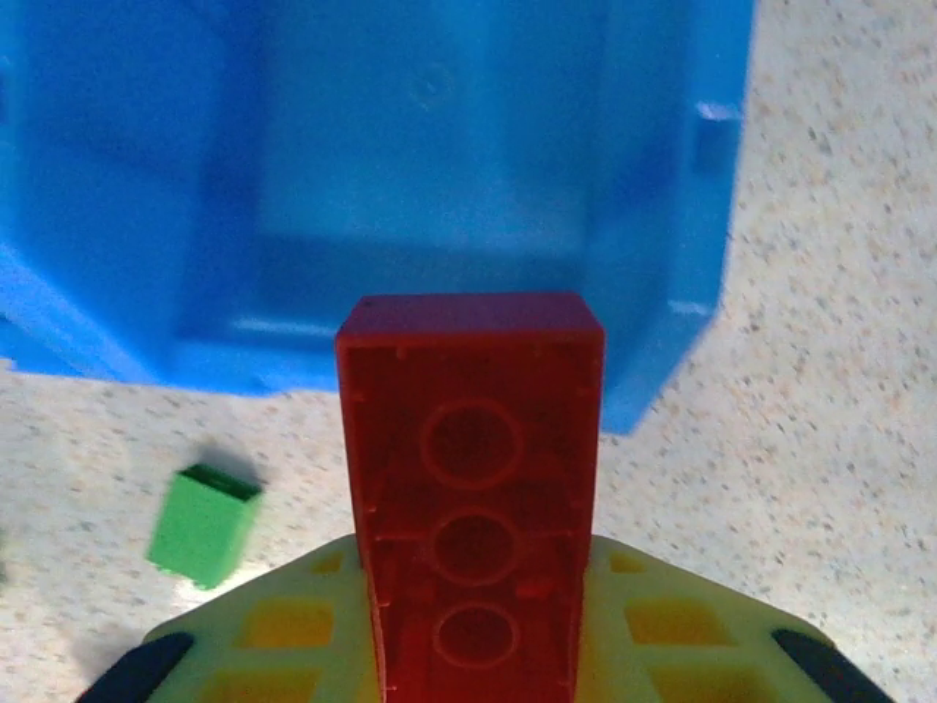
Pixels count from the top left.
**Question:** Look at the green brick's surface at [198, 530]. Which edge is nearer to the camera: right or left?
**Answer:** Right

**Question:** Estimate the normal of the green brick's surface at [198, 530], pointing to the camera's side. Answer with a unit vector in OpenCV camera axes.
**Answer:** (-0.07, 0.06, -1.00)

